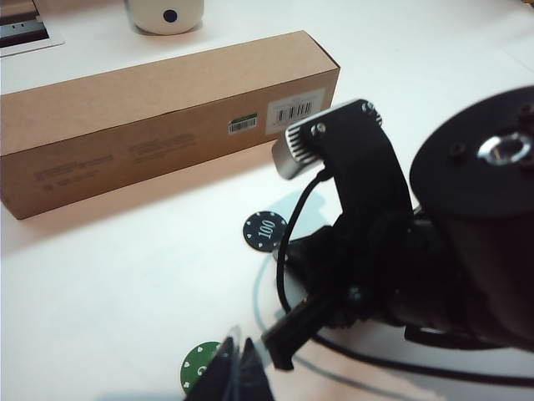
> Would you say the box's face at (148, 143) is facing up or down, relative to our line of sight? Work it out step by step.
Normal (right, down, forward): [0.45, 0.73, -0.51]
Result: Down.
